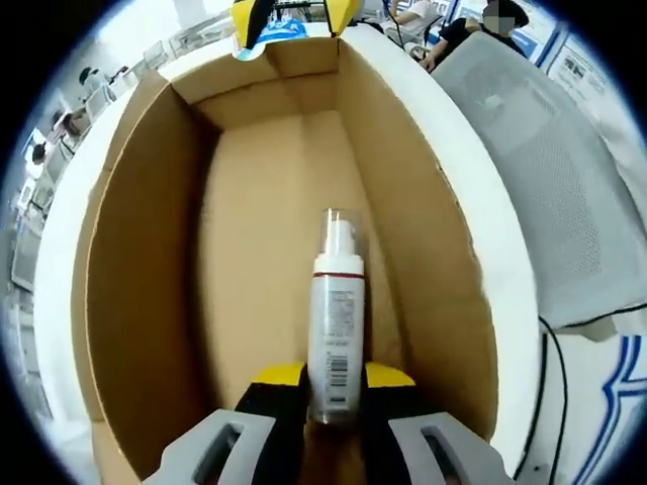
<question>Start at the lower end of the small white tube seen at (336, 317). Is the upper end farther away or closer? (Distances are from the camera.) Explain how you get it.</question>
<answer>Ends: upper (340, 209); lower (332, 424)
Axis, lower to upper (right, down, forward): (0.06, -0.89, 0.46)
Result: farther away</answer>
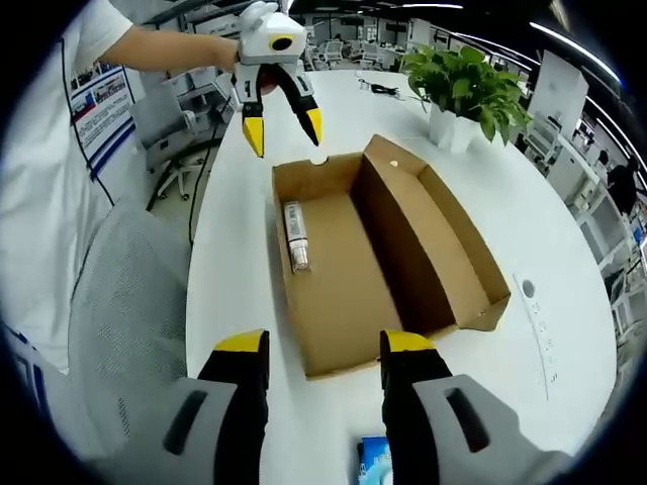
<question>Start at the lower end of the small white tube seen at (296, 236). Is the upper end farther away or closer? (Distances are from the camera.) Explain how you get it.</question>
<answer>Ends: upper (291, 201); lower (302, 271)
Axis, lower to upper (right, down, forward): (-0.19, -0.85, 0.49)
Result: farther away</answer>
